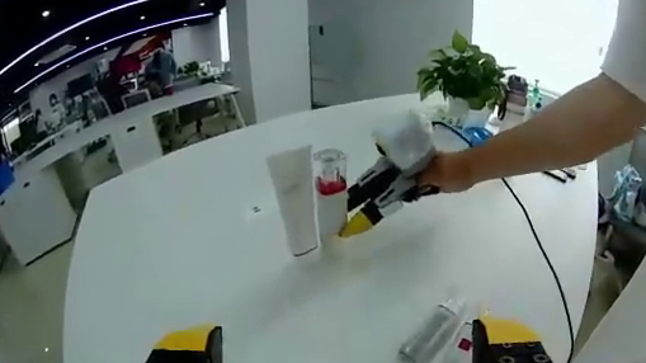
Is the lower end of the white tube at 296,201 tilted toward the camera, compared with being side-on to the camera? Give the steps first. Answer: Ends: lower 306,254; upper 287,148
Axis, upper to lower (right, down, forward): [0.10, 0.88, 0.46]
Result: nope
